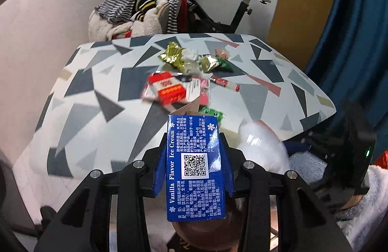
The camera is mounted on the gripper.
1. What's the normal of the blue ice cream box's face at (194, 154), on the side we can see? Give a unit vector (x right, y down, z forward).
(0.12, -0.47, -0.88)
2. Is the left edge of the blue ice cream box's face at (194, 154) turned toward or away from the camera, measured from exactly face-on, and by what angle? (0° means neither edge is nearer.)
toward the camera by 7°
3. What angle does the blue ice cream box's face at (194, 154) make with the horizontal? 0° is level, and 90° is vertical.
6°
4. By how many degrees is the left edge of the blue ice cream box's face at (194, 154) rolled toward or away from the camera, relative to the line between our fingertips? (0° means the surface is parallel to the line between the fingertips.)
toward the camera by 6°
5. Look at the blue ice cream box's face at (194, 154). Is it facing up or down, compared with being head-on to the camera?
up
